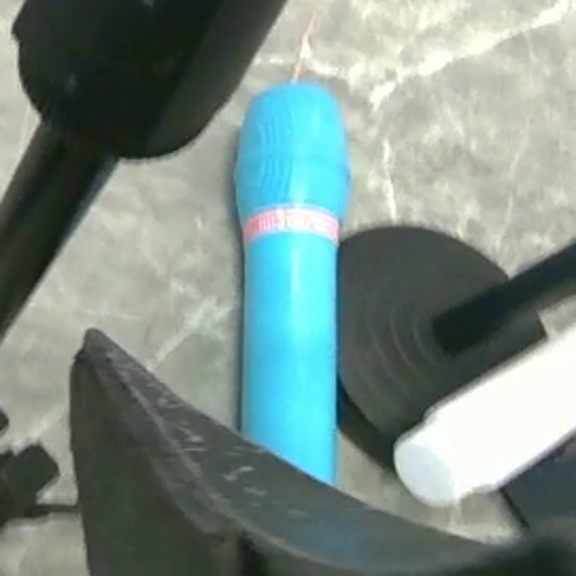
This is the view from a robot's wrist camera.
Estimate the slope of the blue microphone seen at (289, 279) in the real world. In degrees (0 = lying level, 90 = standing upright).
5°
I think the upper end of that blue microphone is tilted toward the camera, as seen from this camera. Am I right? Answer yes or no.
no
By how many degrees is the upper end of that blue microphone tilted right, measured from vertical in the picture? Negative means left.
1
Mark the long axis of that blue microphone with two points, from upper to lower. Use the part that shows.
(291, 81) and (286, 480)
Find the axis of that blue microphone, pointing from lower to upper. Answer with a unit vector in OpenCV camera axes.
[0.02, -0.93, 0.36]
